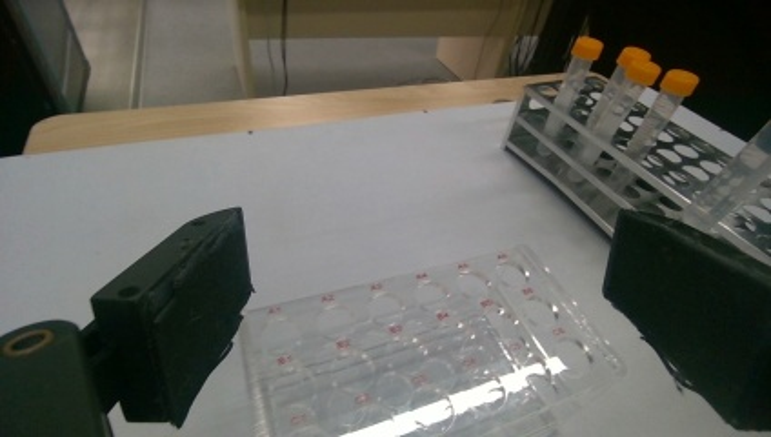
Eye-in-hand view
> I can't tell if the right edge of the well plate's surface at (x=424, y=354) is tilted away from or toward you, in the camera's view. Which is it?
away
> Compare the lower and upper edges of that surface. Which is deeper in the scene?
upper
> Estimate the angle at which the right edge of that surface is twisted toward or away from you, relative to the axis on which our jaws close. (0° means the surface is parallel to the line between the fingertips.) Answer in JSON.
{"direction": "away", "degrees": 8}
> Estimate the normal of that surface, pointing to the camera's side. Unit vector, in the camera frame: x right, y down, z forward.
(0.14, -0.69, -0.71)
